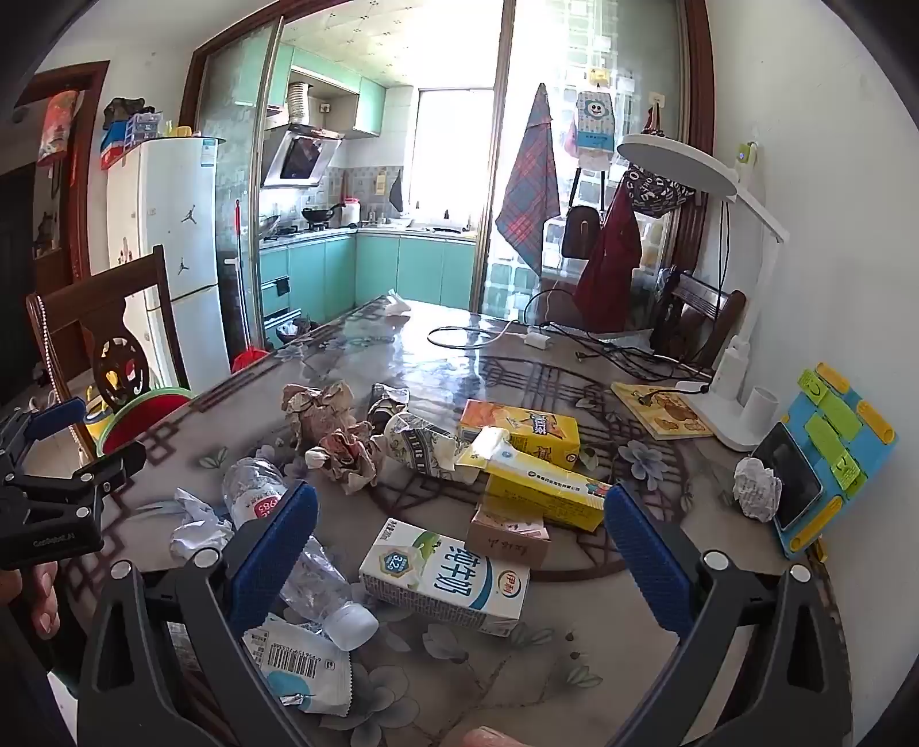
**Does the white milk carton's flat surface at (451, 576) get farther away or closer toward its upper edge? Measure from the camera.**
Farther away.

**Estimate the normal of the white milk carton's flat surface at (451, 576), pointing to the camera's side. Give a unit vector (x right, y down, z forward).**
x=0.10, y=-0.88, z=-0.47

